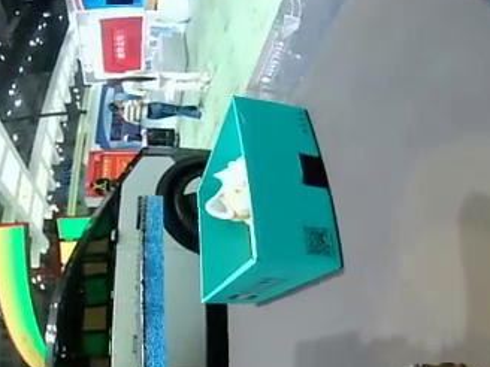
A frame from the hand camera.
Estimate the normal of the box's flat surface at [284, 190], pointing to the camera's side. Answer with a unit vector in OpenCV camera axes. x=0.32, y=-0.50, z=-0.81
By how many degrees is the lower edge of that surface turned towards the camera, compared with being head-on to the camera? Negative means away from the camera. 32
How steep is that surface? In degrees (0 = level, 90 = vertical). 89 degrees.
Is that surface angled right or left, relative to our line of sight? Right.
